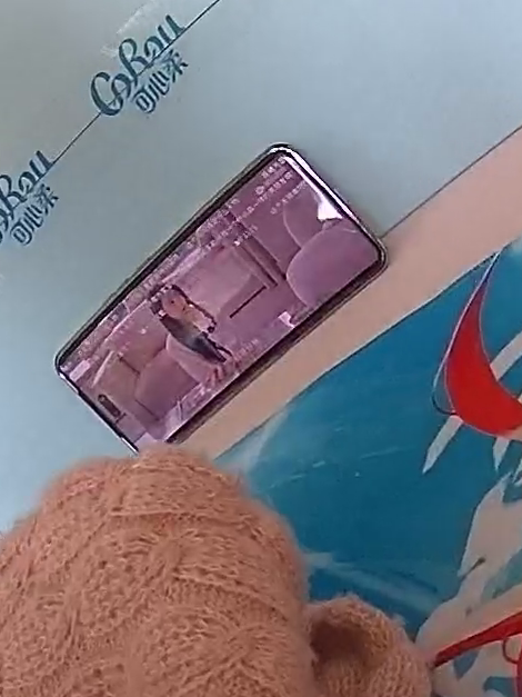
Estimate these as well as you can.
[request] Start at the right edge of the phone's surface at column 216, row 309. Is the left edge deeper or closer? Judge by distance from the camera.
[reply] Deeper
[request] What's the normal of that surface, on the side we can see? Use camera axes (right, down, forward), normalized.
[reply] (-0.19, 0.20, -0.96)
